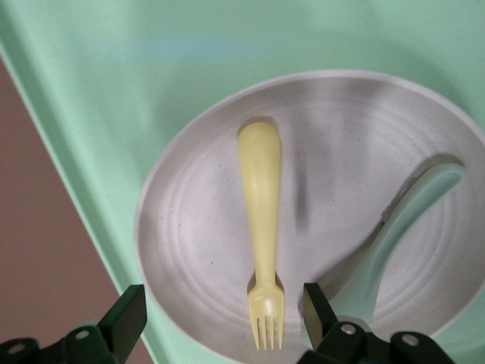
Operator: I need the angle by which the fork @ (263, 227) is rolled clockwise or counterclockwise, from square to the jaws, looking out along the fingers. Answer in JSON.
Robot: {"direction": "CCW", "degrees": 4}
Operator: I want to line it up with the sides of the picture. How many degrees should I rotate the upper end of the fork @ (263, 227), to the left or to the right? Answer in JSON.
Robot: {"turn": "right", "degrees": 3}
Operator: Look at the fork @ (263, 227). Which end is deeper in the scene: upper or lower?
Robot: the lower end
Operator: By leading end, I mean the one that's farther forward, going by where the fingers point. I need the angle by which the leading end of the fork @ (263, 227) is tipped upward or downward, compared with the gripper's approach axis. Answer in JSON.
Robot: {"direction": "down", "degrees": 71}
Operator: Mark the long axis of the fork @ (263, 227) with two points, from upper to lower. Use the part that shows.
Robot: (257, 118) and (269, 349)
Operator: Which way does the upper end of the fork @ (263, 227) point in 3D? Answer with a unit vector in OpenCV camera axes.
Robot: [-0.07, -0.90, -0.42]
